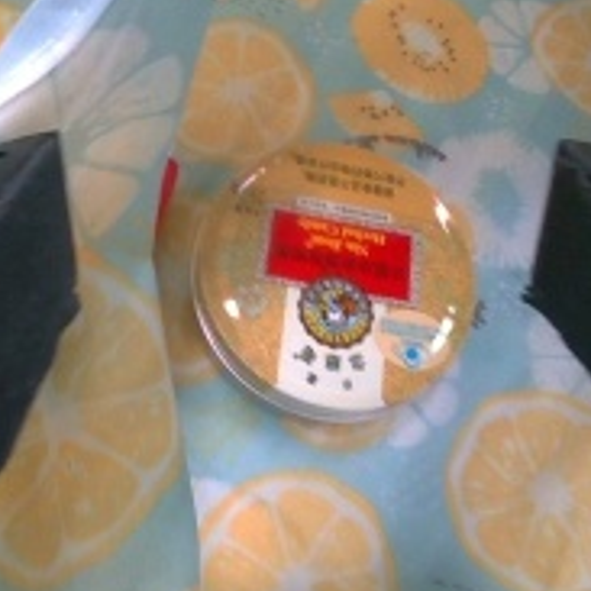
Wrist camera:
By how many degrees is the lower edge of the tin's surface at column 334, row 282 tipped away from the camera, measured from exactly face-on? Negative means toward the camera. -20
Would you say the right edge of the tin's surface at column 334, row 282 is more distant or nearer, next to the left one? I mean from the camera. More distant.
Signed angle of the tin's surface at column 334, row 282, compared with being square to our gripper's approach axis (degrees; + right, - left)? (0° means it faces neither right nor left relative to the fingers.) 13
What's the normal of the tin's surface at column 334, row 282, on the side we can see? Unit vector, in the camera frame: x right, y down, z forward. x=0.22, y=-0.32, z=-0.92
